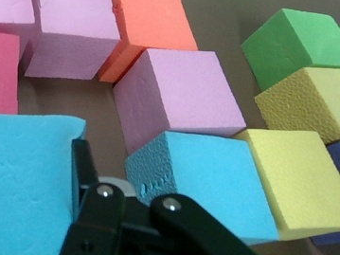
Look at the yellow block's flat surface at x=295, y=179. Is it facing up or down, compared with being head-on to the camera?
Up.
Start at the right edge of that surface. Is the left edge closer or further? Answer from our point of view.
Closer.
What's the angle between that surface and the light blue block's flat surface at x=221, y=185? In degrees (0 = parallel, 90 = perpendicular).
1 degree.
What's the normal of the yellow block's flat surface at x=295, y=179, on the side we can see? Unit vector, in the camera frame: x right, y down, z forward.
x=0.52, y=-0.37, z=-0.77
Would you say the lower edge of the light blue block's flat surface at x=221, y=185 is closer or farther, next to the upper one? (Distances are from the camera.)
Closer.
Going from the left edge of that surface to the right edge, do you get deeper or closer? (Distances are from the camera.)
Deeper.
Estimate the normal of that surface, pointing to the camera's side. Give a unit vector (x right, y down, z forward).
x=0.51, y=-0.38, z=-0.78
